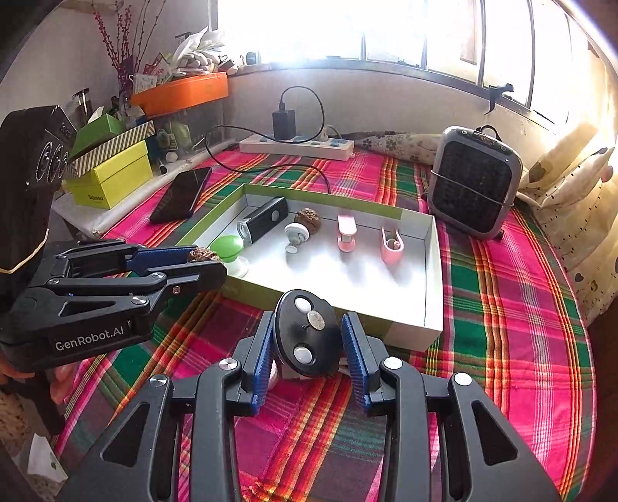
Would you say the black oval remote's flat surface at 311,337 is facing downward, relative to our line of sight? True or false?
False
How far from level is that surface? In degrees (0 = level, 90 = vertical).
30°
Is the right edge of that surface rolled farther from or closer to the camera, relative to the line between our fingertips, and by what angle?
Farther from the camera by 27°
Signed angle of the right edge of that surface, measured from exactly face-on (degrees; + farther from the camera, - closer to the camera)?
30
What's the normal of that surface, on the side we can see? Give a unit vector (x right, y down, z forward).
(0.47, -0.57, -0.68)
